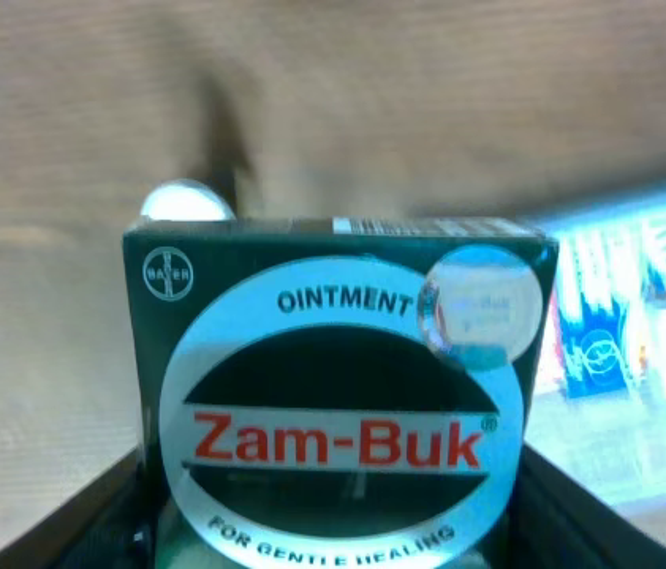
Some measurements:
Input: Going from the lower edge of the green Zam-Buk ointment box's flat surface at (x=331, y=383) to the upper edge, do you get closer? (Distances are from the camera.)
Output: Yes.
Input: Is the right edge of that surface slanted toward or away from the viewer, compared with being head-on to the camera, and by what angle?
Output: 0 deg.
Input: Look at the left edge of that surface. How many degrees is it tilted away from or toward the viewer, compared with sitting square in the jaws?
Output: Away by 1 deg.
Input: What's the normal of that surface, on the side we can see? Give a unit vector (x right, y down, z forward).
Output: x=0.00, y=0.22, z=-0.98
